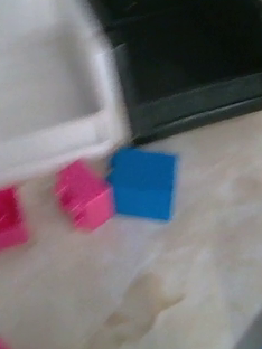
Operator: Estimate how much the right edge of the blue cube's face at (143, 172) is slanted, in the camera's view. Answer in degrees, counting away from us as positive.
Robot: -1
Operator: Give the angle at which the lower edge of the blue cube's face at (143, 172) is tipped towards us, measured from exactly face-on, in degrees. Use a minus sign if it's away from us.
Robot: 35
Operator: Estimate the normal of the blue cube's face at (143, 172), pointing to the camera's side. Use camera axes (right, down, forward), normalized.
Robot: x=-0.03, y=-0.57, z=-0.82
